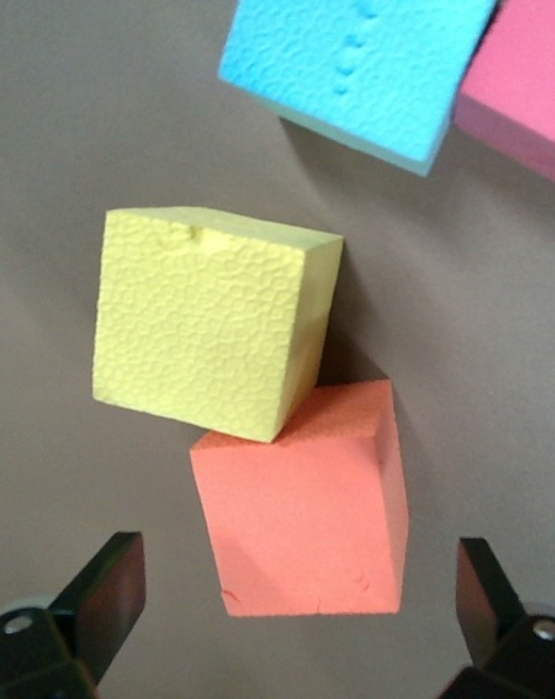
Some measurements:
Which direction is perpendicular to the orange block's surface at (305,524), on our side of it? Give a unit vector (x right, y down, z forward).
[-0.26, 0.23, -0.94]
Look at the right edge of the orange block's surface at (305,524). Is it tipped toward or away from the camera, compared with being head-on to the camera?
Toward the camera.
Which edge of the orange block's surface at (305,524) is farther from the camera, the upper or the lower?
The lower edge.
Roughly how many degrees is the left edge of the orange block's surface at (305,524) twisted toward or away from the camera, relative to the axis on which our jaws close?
10 degrees away from the camera.
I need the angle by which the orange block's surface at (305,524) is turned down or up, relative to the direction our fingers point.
9 degrees down.
